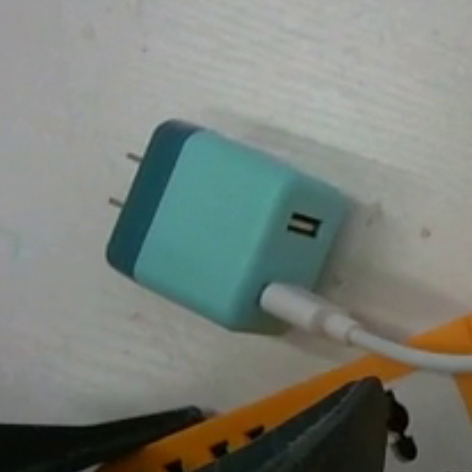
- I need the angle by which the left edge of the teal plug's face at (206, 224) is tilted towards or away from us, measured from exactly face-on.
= 34 degrees away from us
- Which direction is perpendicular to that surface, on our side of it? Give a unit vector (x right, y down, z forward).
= [-0.53, -0.12, -0.84]
